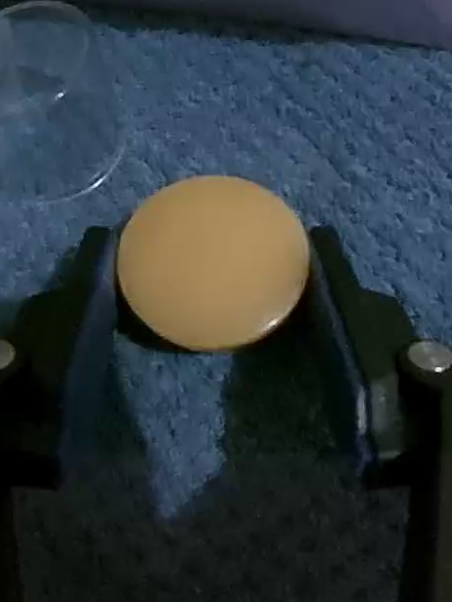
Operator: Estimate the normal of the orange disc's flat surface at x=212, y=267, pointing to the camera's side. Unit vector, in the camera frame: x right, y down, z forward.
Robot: [-0.05, -0.29, -0.96]
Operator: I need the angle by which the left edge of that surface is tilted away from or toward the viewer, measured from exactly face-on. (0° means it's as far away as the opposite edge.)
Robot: away by 4°
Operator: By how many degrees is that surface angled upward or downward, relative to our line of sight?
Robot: up by 20°
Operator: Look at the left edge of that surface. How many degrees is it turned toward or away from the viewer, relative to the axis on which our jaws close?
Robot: away by 4°
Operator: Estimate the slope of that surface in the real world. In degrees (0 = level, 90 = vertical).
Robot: 4°
